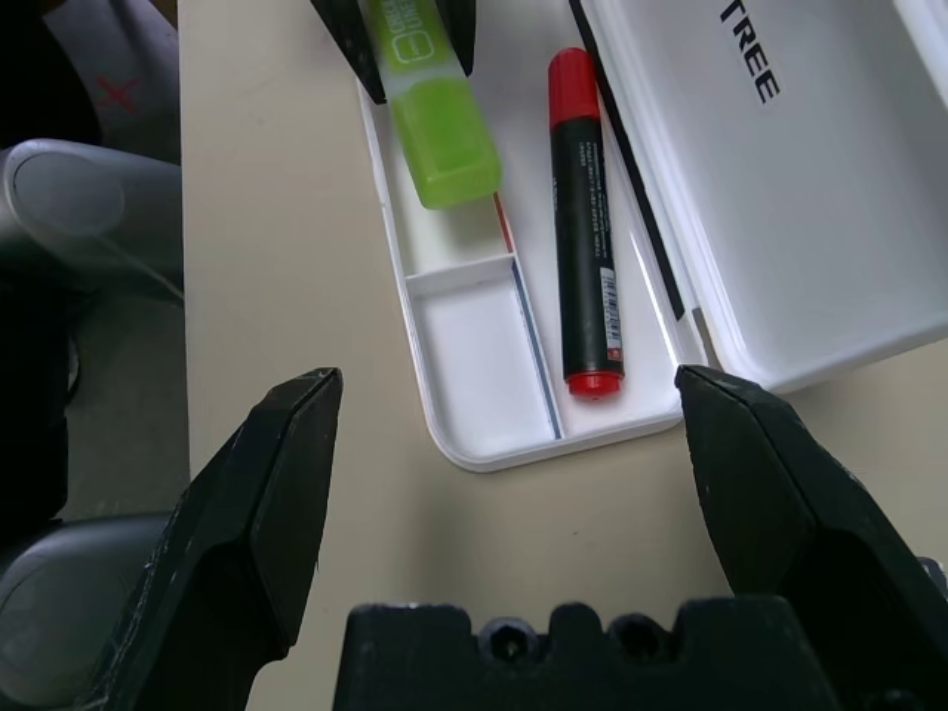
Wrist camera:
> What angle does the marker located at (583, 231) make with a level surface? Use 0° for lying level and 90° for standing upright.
1 deg
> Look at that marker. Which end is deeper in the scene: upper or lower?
the upper end
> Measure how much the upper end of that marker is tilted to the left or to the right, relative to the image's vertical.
to the left by 4 deg
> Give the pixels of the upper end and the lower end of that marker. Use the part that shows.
(570, 48) and (595, 397)
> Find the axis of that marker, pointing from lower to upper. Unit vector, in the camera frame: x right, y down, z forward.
[-0.01, -0.97, 0.25]
